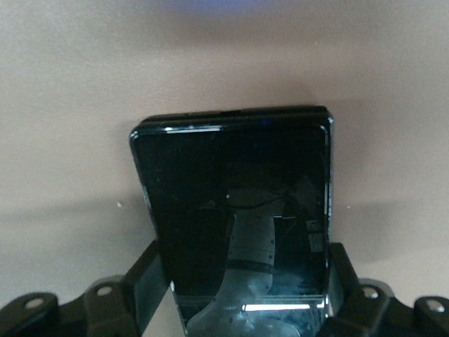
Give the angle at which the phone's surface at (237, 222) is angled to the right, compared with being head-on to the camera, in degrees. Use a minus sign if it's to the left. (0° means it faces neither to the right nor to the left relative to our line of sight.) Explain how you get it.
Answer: Normal (right, down, forward): (-0.13, 0.45, -0.88)
Result: -7
